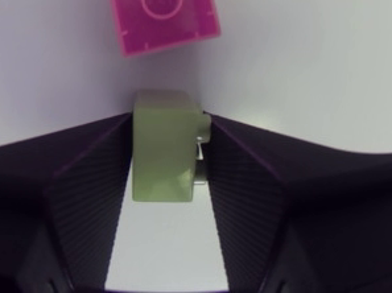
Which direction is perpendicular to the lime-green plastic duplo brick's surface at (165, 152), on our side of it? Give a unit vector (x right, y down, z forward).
(0.11, 0.43, -0.90)

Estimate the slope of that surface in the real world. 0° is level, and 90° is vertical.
4 deg.

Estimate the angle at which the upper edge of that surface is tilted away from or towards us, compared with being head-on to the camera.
27 deg towards.

